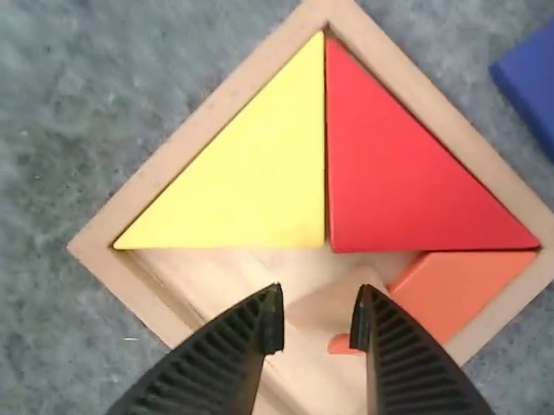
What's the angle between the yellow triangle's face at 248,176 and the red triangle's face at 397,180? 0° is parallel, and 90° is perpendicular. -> 3 degrees
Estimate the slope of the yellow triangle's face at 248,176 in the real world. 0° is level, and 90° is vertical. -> 4 degrees
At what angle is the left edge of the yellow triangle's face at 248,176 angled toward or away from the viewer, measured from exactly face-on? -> away by 11 degrees
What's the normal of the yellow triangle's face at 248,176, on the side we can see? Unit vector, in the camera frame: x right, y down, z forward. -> x=-0.12, y=0.01, z=-0.99
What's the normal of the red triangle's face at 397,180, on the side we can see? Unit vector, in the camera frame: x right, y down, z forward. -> x=-0.08, y=0.03, z=-1.00
